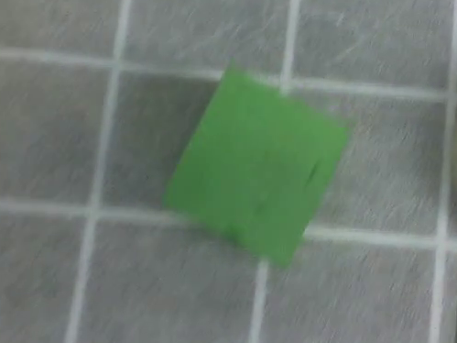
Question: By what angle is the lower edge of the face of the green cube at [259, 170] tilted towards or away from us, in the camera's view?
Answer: 7° towards us

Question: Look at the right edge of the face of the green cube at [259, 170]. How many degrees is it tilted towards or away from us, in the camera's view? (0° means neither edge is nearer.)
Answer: 1° towards us

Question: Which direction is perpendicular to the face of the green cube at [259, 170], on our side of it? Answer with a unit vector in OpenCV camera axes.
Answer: [-0.05, -0.11, -0.99]

